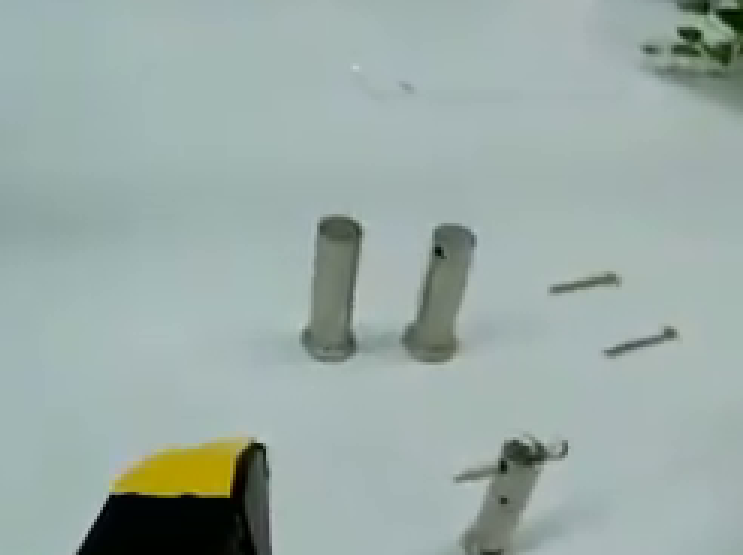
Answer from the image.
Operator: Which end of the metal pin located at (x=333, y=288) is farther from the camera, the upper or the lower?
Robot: lower
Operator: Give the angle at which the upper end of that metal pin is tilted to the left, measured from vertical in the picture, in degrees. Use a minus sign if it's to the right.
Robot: -5
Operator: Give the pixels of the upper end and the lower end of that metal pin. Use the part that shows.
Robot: (x=341, y=215) and (x=328, y=361)
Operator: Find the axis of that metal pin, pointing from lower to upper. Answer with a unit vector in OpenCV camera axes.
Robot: (0.12, -0.78, -0.61)
